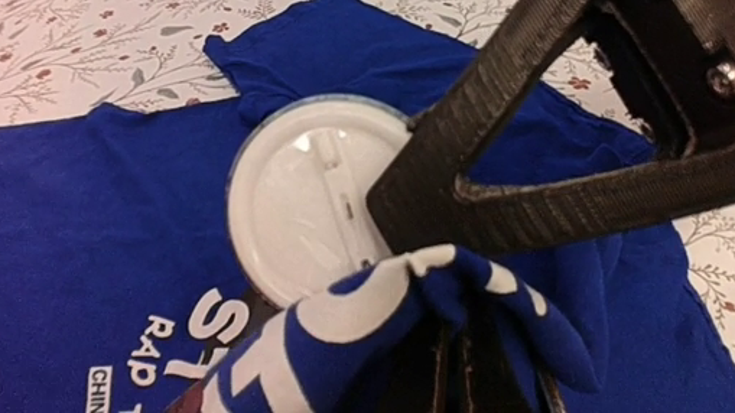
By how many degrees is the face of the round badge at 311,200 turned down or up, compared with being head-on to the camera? 1 degree down
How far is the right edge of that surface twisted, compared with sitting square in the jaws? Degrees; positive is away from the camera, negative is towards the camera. 1
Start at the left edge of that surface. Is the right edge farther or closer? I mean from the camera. closer
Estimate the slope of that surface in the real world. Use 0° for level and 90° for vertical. 42 degrees
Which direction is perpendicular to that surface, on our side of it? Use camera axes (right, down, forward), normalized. x=-0.15, y=0.02, z=-0.99
